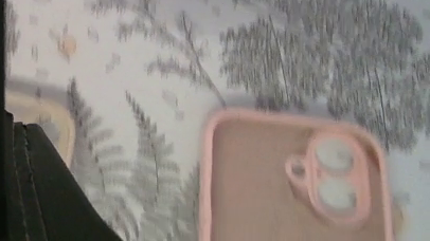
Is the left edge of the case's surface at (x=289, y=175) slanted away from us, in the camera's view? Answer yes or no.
no
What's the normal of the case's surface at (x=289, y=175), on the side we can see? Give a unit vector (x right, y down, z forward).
(0.27, -0.01, -0.96)
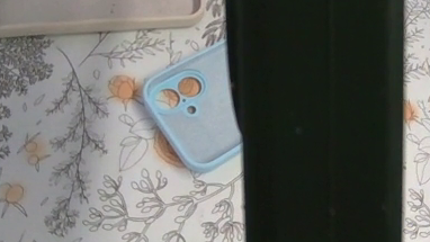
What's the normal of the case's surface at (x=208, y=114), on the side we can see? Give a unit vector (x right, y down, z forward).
(0.07, -0.42, -0.91)
